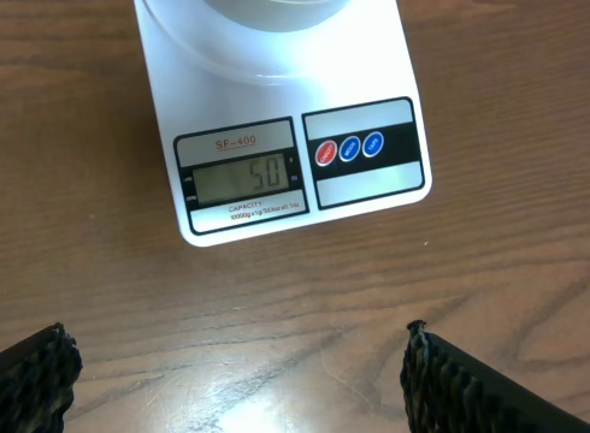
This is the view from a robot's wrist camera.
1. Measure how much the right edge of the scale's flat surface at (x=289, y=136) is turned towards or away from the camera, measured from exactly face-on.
away by 14°
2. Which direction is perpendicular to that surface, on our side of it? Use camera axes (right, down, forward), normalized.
(0.26, 0.02, -0.97)
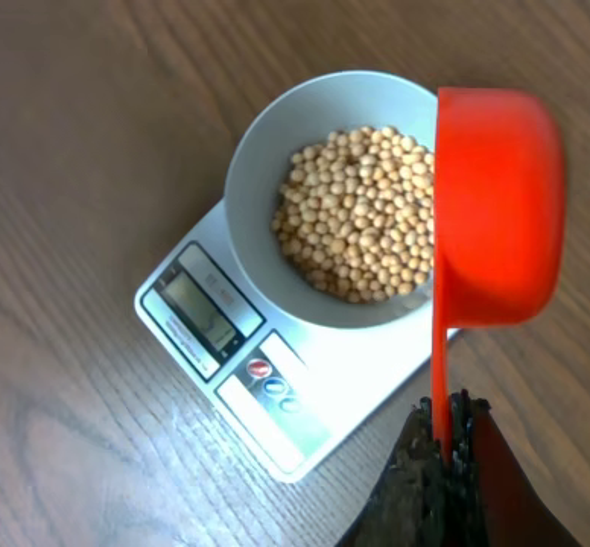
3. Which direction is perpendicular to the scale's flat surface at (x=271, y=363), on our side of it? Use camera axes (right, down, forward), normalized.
(-0.42, 0.01, -0.91)
